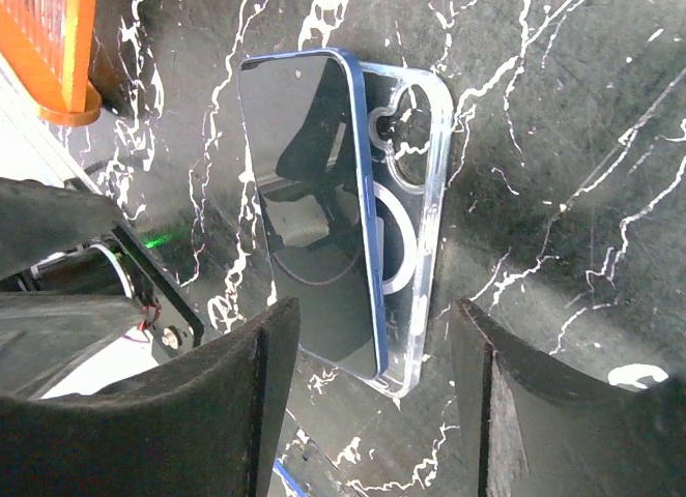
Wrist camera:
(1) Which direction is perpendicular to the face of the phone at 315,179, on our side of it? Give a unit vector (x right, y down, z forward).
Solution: x=-0.69, y=0.36, z=-0.64
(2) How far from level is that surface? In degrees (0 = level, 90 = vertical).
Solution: 3°
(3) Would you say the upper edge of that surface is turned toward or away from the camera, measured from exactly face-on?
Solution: Toward
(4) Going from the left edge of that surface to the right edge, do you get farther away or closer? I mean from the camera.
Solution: Closer
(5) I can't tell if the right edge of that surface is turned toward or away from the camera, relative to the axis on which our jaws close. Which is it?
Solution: Toward
